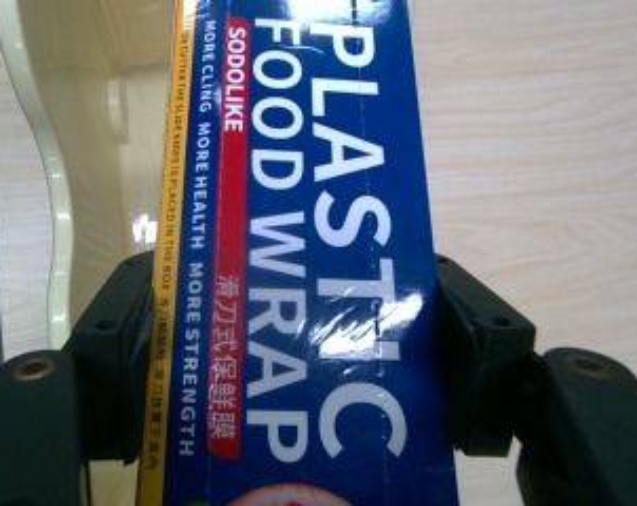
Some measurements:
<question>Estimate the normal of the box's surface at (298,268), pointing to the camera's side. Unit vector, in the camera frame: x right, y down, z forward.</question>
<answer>(0.22, -0.31, -0.93)</answer>
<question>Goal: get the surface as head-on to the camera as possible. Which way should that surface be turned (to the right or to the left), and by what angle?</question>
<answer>Turn it 11° left.</answer>
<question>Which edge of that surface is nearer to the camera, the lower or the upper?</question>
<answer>Lower.</answer>
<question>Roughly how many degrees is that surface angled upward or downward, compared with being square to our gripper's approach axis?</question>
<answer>36° up.</answer>
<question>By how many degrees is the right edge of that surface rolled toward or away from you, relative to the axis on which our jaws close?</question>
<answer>3° away.</answer>
